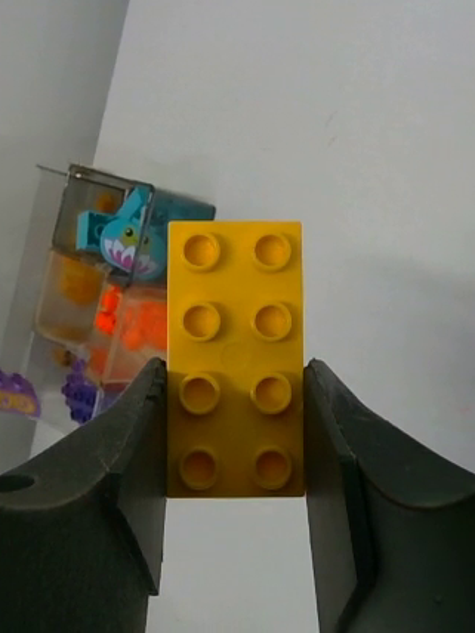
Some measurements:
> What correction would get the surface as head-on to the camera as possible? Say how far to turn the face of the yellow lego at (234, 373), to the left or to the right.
Turn it to the left by 1 degree
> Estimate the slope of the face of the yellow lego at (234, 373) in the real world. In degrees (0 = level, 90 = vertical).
50 degrees
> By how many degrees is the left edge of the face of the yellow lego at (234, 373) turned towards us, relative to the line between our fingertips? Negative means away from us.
2
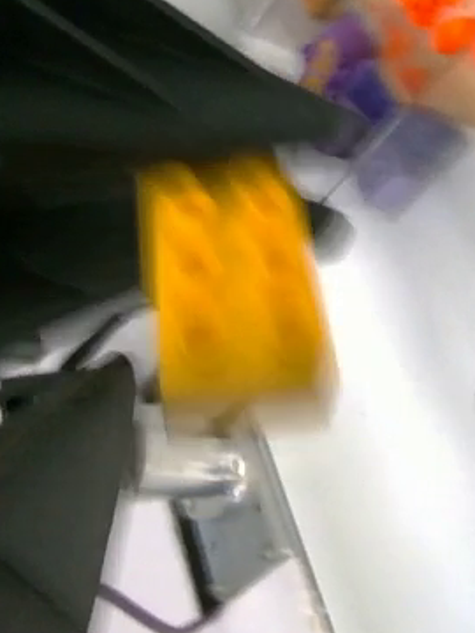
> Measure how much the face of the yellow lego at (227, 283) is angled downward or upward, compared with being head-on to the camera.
Upward by 28 degrees
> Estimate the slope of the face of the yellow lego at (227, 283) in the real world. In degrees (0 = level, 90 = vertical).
49 degrees
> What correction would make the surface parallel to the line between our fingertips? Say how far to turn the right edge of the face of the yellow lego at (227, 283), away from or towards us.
0 degrees
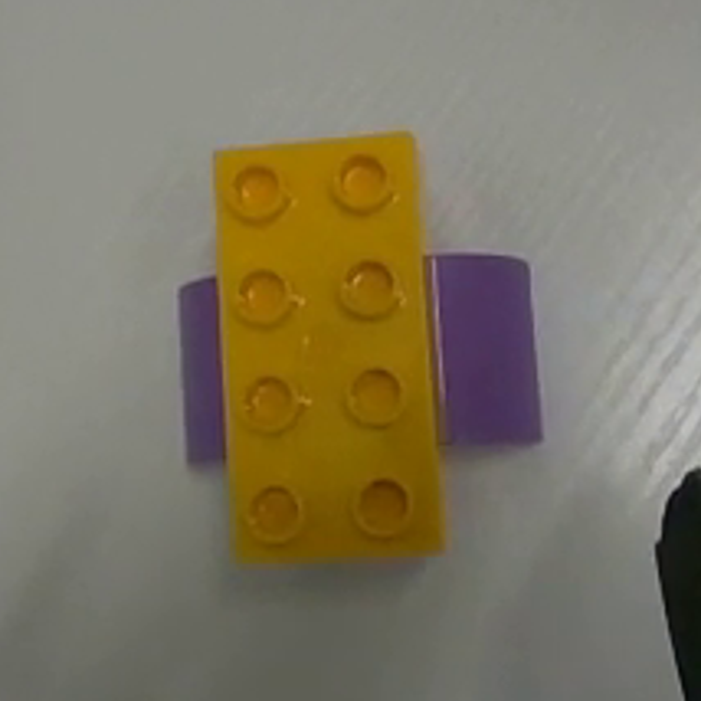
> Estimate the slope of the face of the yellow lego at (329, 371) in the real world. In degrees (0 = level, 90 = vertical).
4 degrees
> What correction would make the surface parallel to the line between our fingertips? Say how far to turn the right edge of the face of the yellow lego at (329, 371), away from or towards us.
Turn it away from us by 6 degrees
